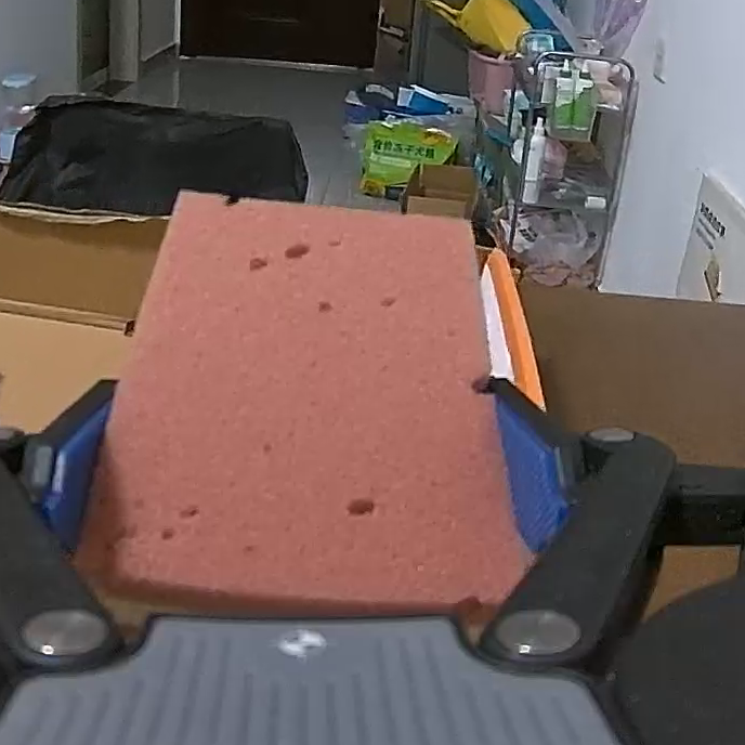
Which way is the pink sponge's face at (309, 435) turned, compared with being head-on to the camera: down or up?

Up

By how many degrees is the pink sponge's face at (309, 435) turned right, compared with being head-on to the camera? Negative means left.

6

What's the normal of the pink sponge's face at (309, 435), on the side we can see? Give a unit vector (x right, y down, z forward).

[0.13, -0.67, -0.74]

